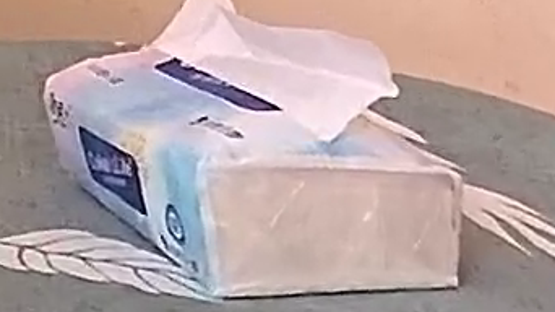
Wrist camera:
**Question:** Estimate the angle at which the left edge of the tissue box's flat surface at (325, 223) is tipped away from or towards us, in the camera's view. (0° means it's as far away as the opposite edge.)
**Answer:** towards by 32 degrees

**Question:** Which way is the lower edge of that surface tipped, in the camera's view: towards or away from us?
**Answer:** away

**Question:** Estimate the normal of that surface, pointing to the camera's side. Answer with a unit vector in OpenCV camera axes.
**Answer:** [0.48, 0.22, -0.85]

